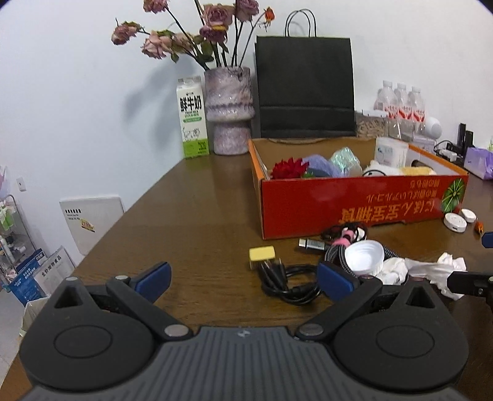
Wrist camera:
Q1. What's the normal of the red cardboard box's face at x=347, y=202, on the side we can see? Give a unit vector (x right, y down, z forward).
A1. [0.03, 0.48, -0.88]

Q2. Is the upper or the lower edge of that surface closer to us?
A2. Upper.

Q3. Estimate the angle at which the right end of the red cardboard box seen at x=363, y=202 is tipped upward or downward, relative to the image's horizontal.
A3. 5 degrees up.

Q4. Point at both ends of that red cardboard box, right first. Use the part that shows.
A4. x=462, y=194 and x=260, y=210

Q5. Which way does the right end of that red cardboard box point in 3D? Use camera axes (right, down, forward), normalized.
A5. [1.00, -0.07, 0.00]

